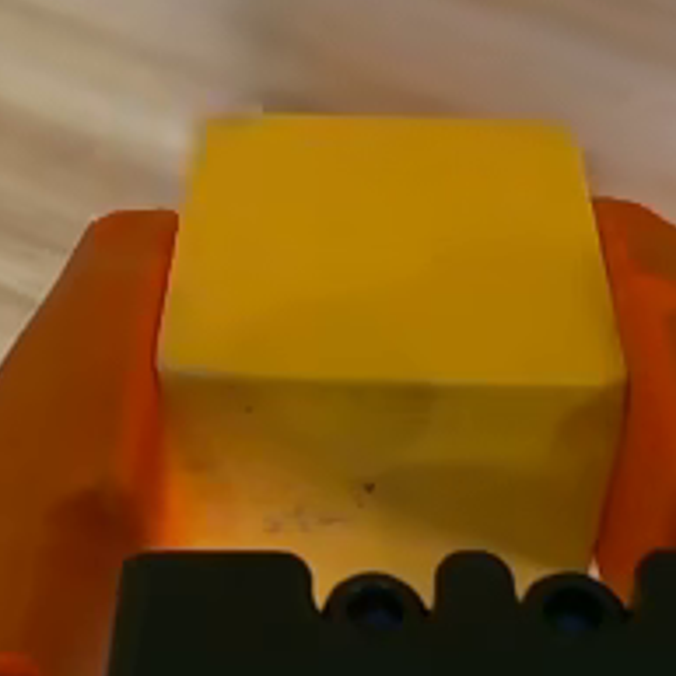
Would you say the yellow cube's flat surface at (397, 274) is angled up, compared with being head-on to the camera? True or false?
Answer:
True
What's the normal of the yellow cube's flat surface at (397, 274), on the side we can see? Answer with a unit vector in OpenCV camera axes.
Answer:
x=-0.01, y=-0.67, z=-0.75
